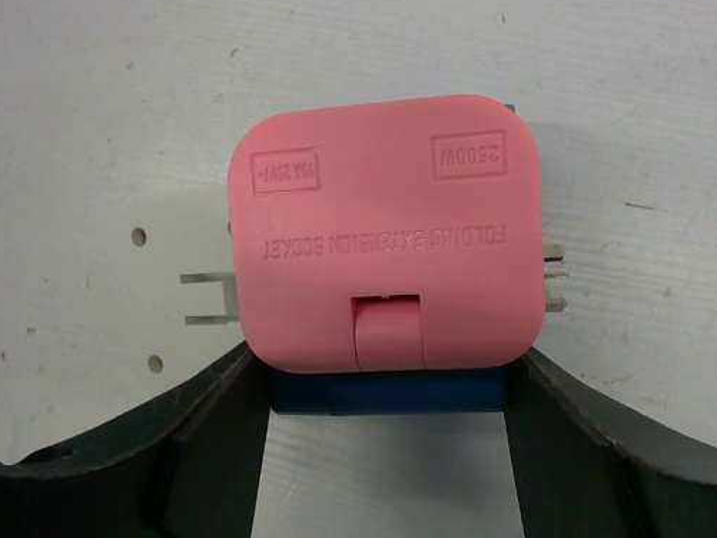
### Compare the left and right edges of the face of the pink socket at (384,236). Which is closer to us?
right

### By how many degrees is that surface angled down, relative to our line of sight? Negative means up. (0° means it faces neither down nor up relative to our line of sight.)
0

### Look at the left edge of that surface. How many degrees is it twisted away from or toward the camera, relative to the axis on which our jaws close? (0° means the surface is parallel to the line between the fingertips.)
7 deg away

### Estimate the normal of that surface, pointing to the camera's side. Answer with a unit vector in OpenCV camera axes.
(-0.19, 0.06, -0.98)

